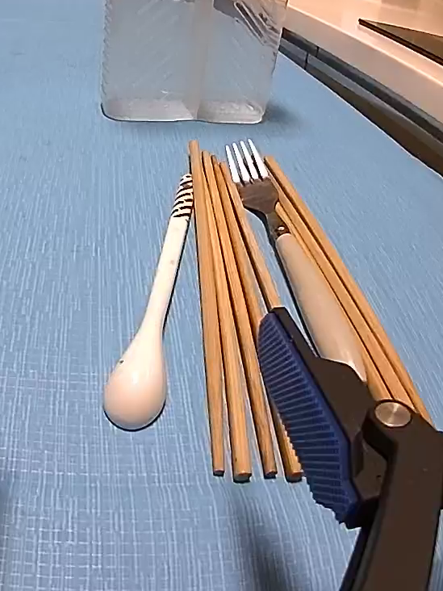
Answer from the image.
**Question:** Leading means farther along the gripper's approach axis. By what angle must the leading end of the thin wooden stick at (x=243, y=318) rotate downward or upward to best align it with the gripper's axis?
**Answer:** turn it downward by 16°

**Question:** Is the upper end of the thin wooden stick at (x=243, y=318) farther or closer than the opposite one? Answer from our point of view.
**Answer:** farther

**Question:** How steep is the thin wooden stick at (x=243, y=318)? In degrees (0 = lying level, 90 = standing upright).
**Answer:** 0°

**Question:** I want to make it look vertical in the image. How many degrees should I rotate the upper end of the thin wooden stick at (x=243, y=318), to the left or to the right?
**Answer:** turn it to the right by 10°

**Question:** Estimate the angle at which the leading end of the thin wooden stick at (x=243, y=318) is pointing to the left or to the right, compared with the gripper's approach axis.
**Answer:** to the right by 3°

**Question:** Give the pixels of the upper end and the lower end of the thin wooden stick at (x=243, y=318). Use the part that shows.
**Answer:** (x=211, y=159) and (x=268, y=477)

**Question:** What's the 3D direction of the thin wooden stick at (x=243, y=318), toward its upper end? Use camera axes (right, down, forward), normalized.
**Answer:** (-0.11, -0.69, 0.72)

